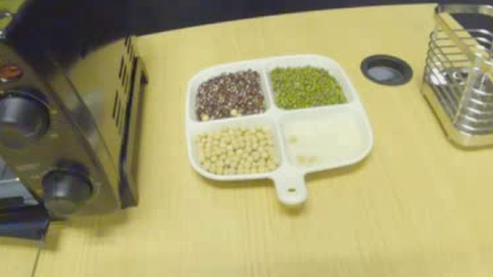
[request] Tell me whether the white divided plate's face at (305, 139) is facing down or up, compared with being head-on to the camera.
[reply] up
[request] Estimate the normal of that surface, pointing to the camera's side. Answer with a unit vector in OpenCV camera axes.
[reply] x=-0.07, y=-0.64, z=-0.76
